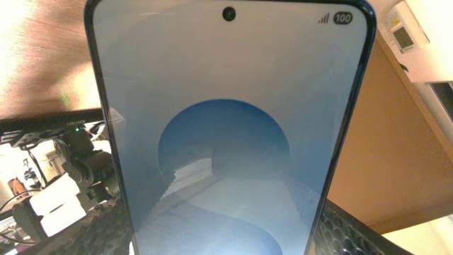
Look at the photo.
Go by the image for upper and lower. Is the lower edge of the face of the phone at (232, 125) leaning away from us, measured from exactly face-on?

yes

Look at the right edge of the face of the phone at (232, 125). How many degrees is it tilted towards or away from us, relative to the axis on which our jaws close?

2° towards us

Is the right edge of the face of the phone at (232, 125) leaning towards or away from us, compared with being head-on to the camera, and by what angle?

1° towards us

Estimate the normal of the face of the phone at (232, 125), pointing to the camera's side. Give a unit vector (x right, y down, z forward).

[-0.04, 0.42, -0.91]

